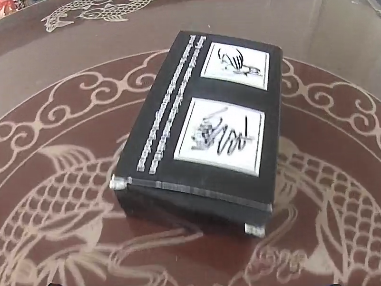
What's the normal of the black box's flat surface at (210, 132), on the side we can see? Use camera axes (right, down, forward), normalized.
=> x=0.00, y=-0.61, z=-0.79
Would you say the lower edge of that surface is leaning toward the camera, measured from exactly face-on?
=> yes
